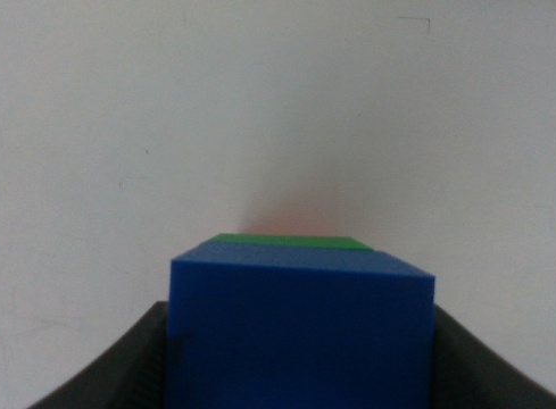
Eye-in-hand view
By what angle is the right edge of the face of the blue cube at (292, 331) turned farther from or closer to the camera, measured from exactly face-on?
Farther by 3 degrees
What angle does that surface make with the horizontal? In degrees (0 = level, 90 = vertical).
0 degrees
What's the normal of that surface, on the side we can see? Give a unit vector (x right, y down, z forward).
[0.03, -0.07, -1.00]
